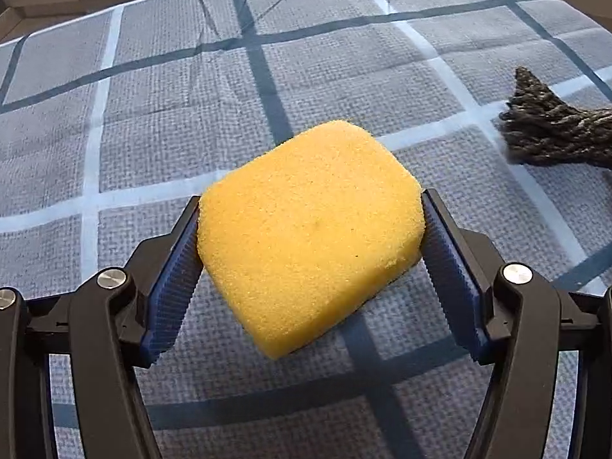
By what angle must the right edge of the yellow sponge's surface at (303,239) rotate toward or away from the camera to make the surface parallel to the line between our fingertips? 0°
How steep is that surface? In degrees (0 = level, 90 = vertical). 6°
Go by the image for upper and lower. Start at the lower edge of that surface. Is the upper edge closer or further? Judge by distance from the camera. Further
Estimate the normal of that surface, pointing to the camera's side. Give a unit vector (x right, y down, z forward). [0.00, -0.38, -0.92]
